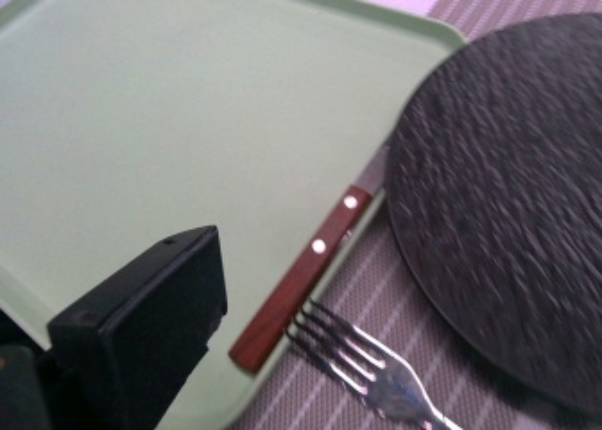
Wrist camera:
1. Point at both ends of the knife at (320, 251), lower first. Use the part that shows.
(240, 365) and (392, 148)
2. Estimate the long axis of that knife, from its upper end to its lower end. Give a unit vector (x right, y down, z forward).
(-0.58, 0.78, -0.25)
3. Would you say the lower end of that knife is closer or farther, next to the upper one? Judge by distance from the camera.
closer
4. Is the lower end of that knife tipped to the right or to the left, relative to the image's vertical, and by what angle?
35 degrees left
